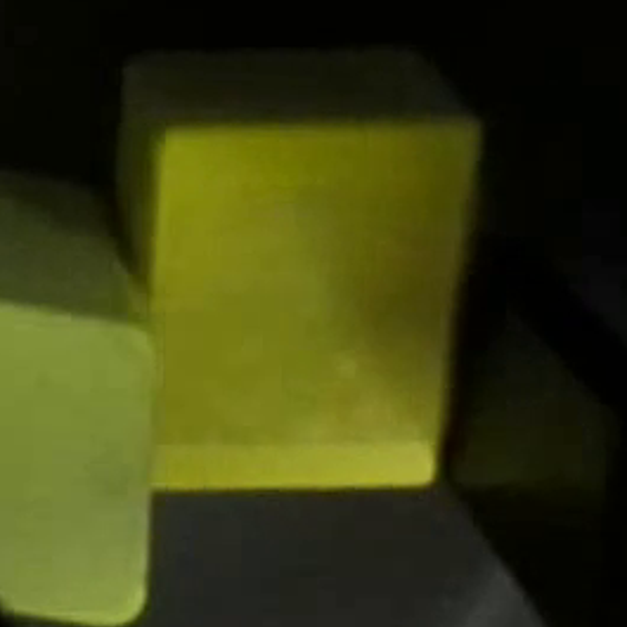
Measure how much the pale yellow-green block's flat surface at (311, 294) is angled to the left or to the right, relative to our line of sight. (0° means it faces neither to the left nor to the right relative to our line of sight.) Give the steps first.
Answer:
Normal (right, down, forward): [0.25, 0.45, -0.86]
Result: 16° right.
